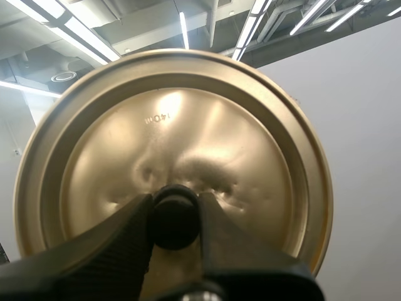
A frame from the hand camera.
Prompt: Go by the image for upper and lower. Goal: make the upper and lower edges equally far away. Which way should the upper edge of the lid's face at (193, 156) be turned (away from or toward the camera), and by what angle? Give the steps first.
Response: Normal (right, down, forward): (0.04, -0.02, -1.00)
Result: 0 deg.

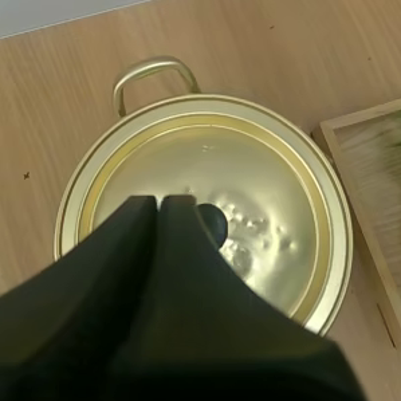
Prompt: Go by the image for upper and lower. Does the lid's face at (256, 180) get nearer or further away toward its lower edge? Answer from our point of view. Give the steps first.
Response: Normal (right, down, forward): (0.03, -0.22, -0.98)
Result: Nearer.

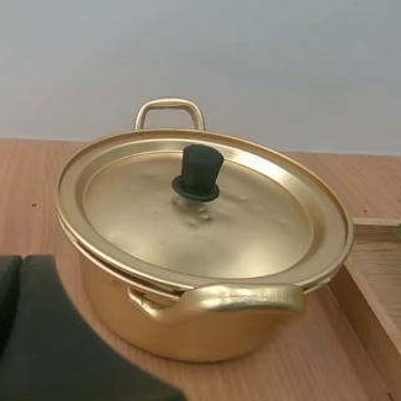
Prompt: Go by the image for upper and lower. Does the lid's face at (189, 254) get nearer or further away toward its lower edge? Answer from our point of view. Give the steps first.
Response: Normal (right, down, forward): (0.16, -0.82, -0.54)
Result: Nearer.

